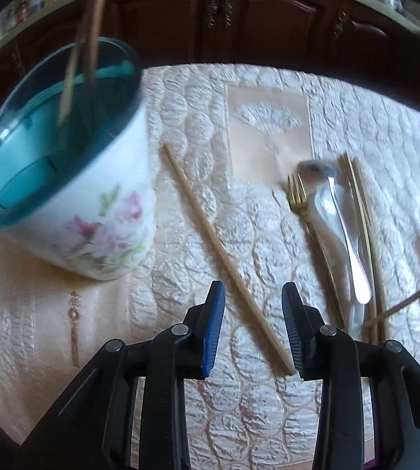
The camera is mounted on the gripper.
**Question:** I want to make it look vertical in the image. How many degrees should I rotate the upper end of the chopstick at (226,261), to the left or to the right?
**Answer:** Turn it 30° right

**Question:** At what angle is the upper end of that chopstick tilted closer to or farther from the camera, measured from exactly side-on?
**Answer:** 22° farther

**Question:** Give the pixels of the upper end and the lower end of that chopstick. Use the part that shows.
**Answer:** (164,144) and (295,373)

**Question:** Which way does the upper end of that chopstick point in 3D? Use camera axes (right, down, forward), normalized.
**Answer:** [-0.44, -0.81, 0.39]

